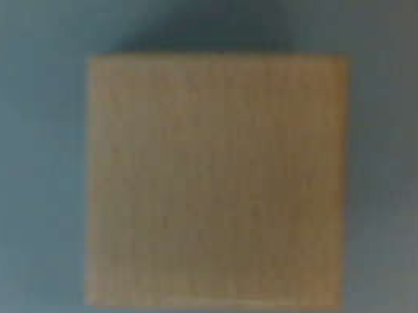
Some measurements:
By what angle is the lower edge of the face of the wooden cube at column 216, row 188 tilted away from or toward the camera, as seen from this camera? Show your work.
Normal (right, down, forward): (0.11, 0.08, -0.99)
Result: away from the camera by 6°

